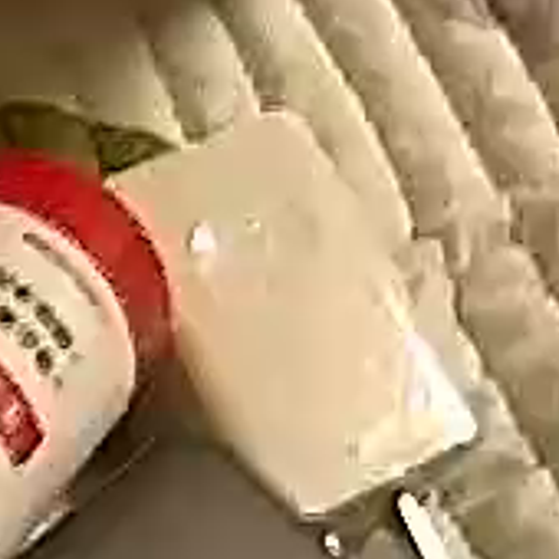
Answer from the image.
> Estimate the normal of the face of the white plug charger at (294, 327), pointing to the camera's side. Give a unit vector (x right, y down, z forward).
(0.46, -0.49, -0.74)
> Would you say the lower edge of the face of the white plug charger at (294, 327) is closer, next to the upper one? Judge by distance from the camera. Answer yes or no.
Yes
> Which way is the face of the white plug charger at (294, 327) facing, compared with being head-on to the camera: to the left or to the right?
To the right
